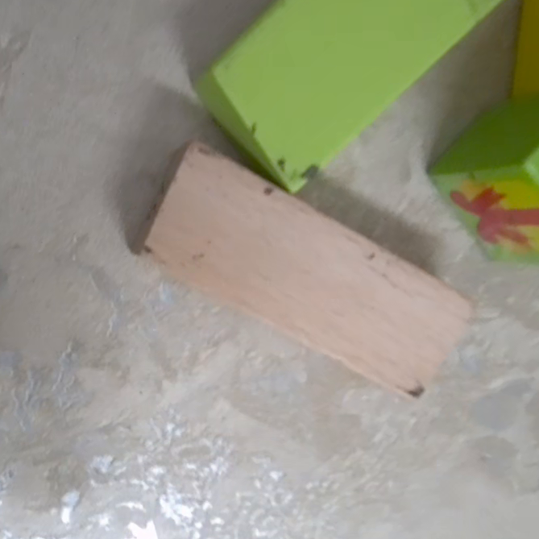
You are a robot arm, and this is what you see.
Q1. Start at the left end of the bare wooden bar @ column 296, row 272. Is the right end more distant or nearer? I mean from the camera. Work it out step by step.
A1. Ends: right column 450, row 356; left column 160, row 197
Axis, left to right (right, down, forward): [0.82, 0.45, 0.34]
Result: More distant.

